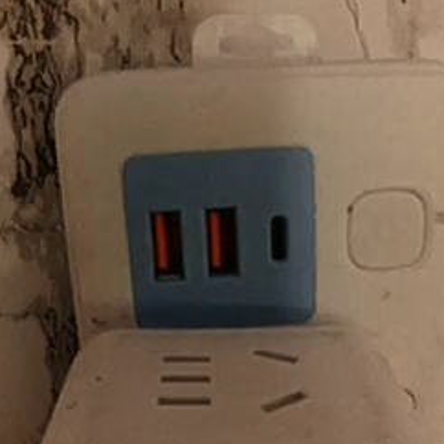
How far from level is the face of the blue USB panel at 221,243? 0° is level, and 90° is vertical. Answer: 46 degrees
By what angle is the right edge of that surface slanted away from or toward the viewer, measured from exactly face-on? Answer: 0 degrees
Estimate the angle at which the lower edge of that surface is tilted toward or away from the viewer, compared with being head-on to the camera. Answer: away by 16 degrees
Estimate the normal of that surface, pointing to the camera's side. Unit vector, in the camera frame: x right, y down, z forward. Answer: x=0.00, y=0.24, z=-0.97
